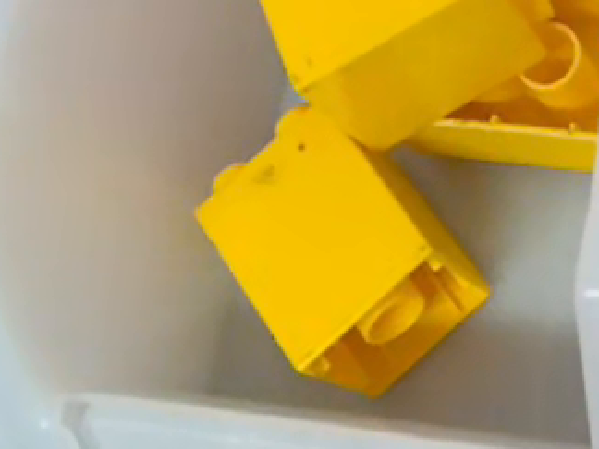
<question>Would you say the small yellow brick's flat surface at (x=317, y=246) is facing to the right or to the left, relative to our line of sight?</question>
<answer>to the left</answer>
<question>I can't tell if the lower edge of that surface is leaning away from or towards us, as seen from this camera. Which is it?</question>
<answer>towards us</answer>
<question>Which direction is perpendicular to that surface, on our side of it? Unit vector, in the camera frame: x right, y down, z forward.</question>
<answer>[-0.45, -0.28, -0.85]</answer>
